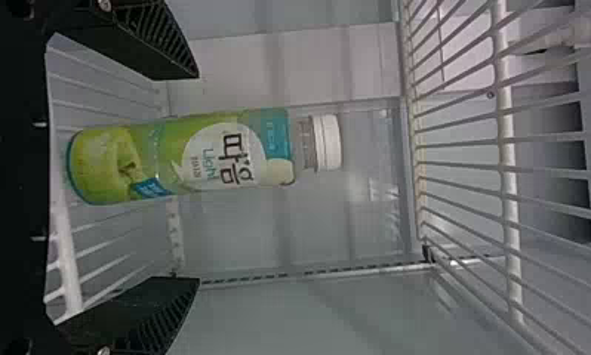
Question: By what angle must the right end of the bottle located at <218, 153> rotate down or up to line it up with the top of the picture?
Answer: turn it down by 7°

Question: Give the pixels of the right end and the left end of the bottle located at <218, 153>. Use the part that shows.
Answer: <340, 139> and <67, 170>

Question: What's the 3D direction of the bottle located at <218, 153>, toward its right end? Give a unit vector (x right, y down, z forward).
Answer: x=0.99, y=-0.12, z=-0.02

